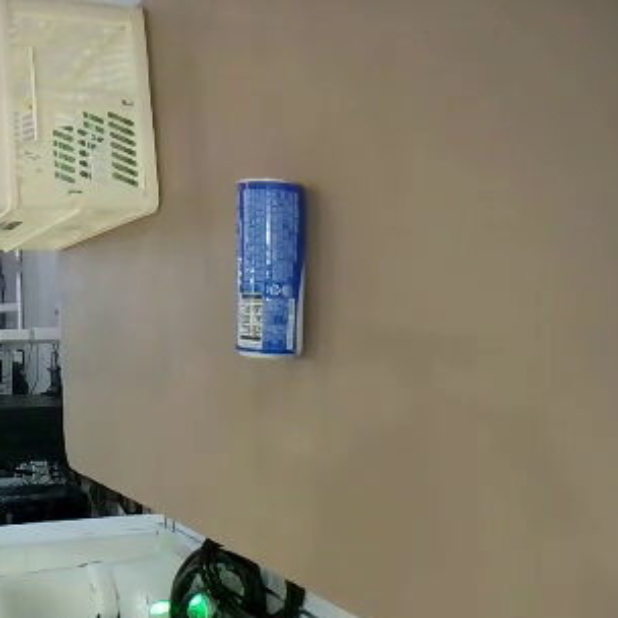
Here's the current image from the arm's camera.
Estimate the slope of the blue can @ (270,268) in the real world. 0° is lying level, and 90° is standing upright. 2 deg
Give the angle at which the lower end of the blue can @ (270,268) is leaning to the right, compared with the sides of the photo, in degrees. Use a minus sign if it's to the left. -1
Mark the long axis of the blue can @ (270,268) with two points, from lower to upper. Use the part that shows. (267,357) and (271,179)
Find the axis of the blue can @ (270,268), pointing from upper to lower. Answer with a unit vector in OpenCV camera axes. [-0.06, 1.00, 0.02]
